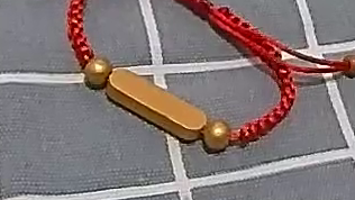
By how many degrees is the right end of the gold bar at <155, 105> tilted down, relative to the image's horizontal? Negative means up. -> 30
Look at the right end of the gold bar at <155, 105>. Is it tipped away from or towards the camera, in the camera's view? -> Towards.
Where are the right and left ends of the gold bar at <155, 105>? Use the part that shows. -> <203, 132> and <108, 77>
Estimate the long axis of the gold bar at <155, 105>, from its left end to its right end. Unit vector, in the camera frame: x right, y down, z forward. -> [0.86, 0.50, -0.13]
